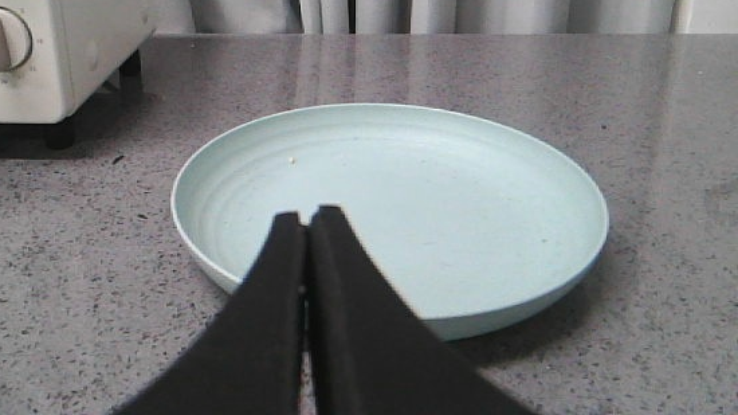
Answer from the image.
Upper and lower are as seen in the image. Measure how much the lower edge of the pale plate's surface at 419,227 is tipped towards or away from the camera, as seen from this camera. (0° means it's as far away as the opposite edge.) 57° towards.
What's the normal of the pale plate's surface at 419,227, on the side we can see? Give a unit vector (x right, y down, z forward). x=0.02, y=-0.85, z=-0.53
